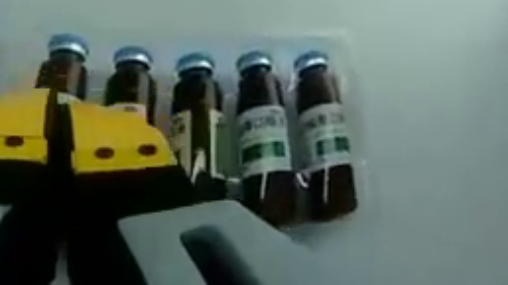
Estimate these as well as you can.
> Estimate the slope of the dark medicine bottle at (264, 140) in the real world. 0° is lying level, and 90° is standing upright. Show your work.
Ends: upper (254, 50); lower (269, 228)
Axis, lower to upper (right, down, forward): x=-0.11, y=-0.90, z=0.43
Up: x=0.32, y=-0.34, z=-0.88
Result: 6°
